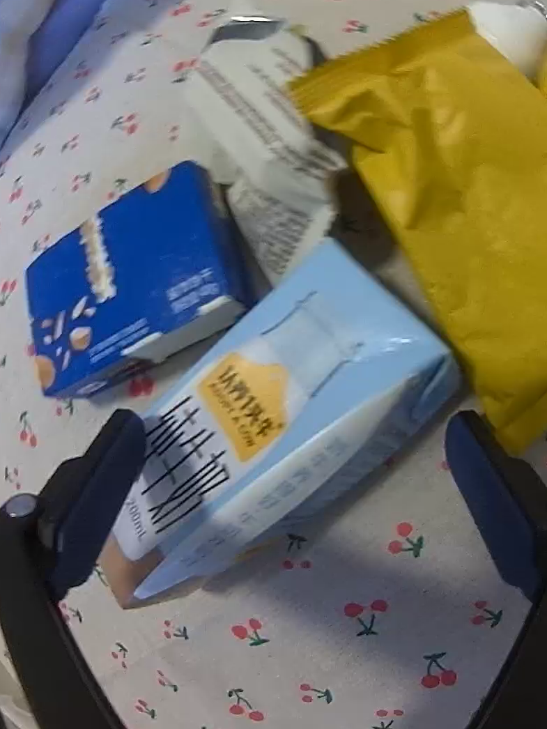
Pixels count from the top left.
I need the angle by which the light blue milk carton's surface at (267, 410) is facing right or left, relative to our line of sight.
22 deg left
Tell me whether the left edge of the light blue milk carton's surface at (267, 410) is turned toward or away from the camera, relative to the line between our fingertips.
Away
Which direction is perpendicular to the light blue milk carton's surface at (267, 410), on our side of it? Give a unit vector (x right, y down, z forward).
(-0.36, -0.17, -0.92)
